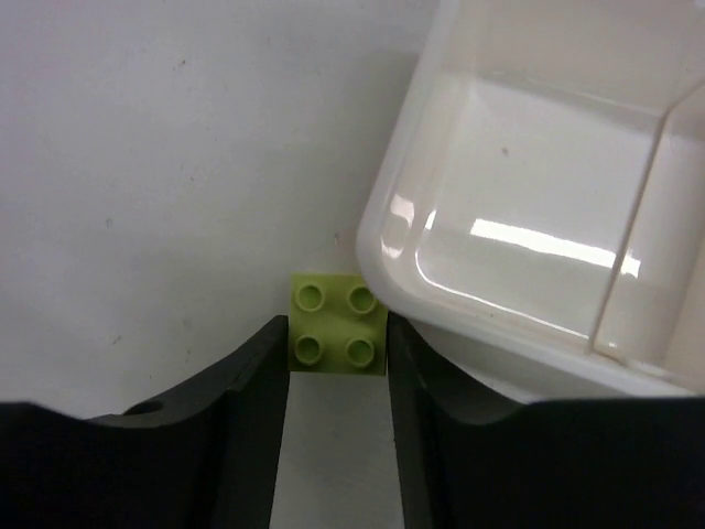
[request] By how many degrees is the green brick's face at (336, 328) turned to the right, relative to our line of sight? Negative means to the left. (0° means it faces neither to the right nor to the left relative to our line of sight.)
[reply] -5
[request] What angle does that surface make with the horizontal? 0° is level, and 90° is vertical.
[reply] 4 degrees
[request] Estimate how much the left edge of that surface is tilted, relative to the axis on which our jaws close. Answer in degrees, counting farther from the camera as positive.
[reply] 2
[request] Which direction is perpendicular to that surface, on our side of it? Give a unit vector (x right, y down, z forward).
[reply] x=-0.05, y=-0.09, z=-0.99
